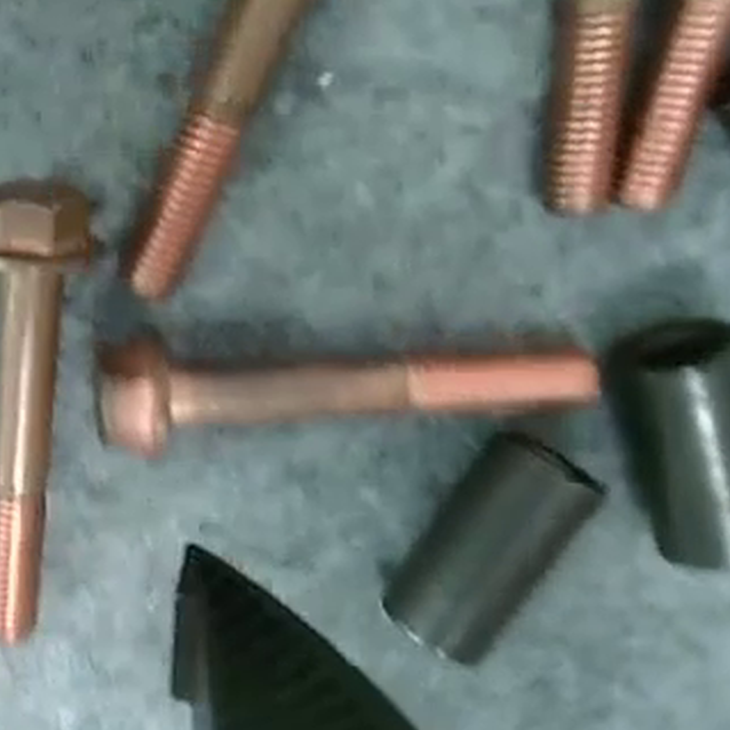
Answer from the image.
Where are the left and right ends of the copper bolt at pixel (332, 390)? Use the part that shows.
(99, 402) and (598, 376)
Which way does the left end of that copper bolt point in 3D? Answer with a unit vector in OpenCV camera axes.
x=-0.93, y=0.04, z=-0.37
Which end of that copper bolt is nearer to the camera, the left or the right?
Left.
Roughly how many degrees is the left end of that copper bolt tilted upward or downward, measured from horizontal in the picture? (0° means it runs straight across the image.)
Down by 3°.
